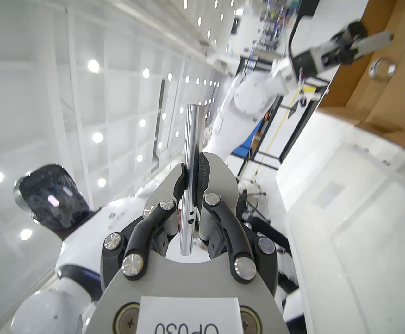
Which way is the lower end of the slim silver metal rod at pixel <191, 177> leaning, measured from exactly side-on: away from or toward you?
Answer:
Away.
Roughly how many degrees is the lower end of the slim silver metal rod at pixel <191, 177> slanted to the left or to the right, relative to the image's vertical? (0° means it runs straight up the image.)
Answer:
4 degrees left.
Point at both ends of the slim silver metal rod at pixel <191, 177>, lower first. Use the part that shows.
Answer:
<185, 255> and <197, 104>
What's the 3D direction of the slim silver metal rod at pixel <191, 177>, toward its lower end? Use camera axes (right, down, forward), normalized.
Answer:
[-0.09, 0.95, 0.31]
